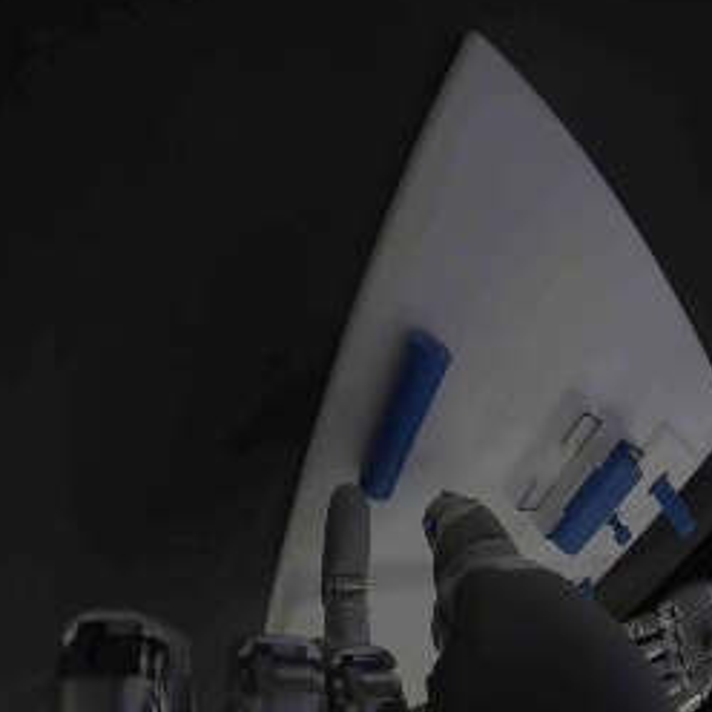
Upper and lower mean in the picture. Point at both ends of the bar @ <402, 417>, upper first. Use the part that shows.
<436, 338> and <370, 497>
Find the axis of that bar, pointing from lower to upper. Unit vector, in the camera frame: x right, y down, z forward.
(0.34, -0.86, -0.39)
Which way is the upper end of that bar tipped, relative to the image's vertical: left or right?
Right
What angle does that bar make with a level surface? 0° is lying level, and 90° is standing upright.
1°
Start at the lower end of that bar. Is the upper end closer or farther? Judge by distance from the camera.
Closer
